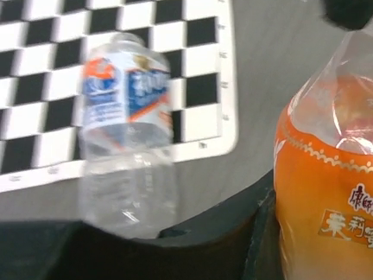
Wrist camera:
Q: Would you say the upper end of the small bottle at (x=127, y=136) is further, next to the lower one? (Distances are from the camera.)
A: Yes.
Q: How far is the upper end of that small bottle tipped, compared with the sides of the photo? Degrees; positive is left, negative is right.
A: 1
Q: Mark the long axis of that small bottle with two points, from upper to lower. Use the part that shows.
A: (x=125, y=33) and (x=129, y=241)
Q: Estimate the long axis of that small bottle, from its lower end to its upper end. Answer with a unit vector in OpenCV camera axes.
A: (-0.07, -0.95, 0.30)
